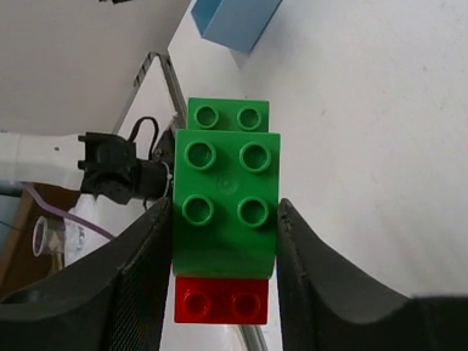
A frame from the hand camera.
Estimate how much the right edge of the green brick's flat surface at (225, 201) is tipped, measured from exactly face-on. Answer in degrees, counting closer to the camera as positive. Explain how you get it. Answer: Normal (right, down, forward): (0.03, -0.02, -1.00)
Result: 0
